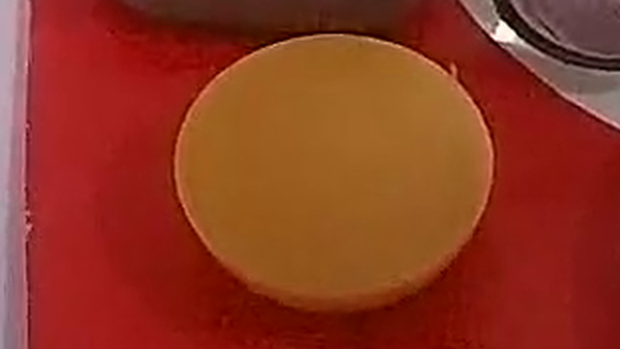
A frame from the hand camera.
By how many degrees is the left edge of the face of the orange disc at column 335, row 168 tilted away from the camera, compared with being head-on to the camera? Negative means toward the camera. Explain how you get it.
Normal (right, down, forward): (-0.02, -0.42, -0.91)
Result: 0

